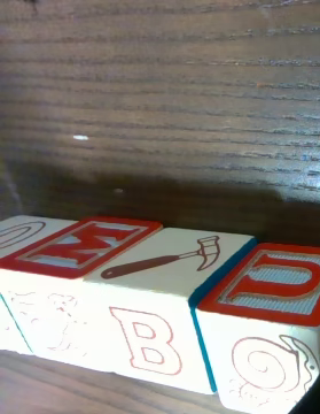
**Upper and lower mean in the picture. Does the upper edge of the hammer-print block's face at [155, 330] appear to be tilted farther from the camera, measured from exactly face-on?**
no

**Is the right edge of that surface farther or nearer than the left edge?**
nearer

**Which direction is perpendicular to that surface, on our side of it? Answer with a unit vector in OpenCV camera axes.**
[-0.63, 0.40, -0.67]

